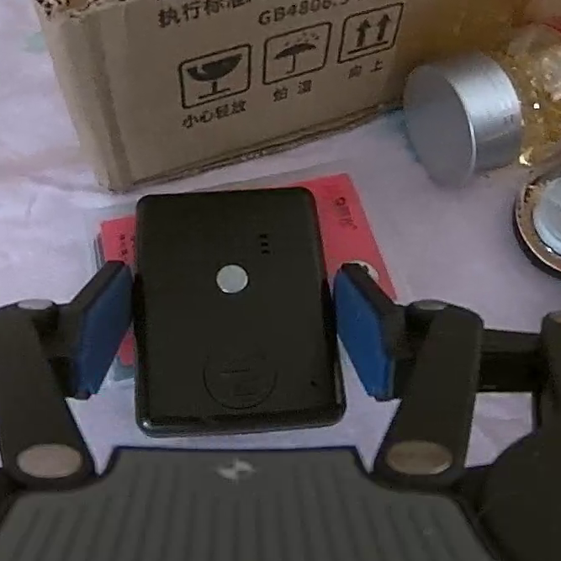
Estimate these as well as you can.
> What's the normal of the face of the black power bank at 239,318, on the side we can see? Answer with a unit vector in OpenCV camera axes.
[0.07, -0.40, -0.91]
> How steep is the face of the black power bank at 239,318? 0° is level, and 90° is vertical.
1°
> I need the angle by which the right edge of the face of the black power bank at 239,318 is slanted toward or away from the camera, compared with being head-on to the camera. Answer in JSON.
{"direction": "away", "degrees": 1}
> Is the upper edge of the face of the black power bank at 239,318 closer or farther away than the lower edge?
farther away
